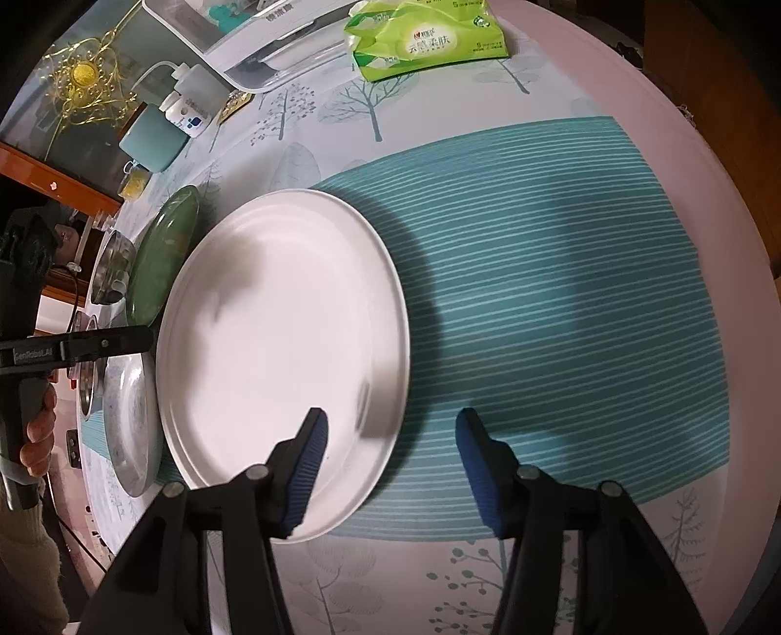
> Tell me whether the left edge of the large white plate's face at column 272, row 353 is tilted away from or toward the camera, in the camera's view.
away
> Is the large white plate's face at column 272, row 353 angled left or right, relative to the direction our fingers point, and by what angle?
22° left
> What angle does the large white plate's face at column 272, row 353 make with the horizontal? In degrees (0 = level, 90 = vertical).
1°
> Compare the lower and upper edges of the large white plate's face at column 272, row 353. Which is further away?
upper
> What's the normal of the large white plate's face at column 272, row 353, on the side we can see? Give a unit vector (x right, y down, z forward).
x=-0.35, y=-0.21, z=-0.91
